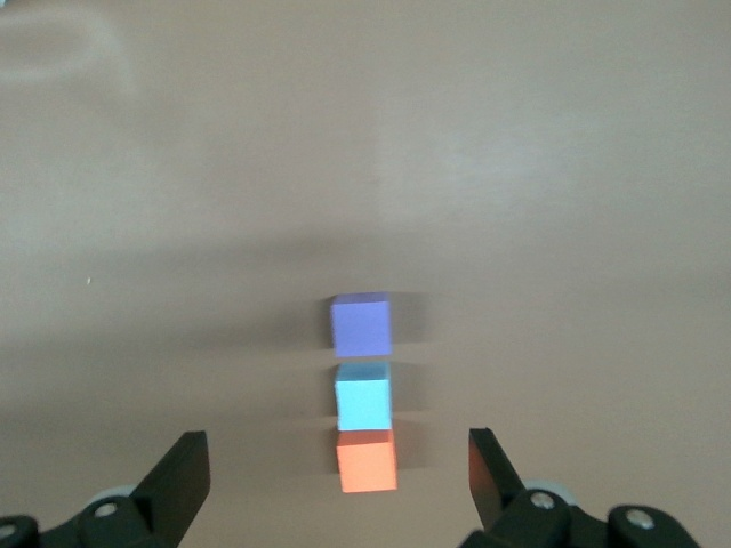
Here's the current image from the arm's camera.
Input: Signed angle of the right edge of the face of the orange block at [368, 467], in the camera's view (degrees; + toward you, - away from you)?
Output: 3
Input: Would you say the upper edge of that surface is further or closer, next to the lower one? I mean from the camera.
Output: Closer.
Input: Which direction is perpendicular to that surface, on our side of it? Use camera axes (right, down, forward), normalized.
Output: x=-0.04, y=0.14, z=-0.99
